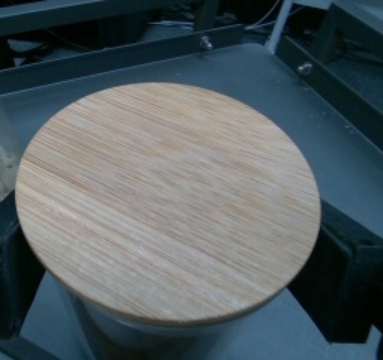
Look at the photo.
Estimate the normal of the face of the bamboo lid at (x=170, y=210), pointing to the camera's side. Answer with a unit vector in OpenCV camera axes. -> [0.16, -0.60, -0.79]
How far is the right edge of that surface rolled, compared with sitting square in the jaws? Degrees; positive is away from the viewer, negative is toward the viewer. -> 0
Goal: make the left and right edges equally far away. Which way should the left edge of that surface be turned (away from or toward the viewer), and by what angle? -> turn it away from the viewer by 8°
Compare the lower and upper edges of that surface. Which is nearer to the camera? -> the lower edge
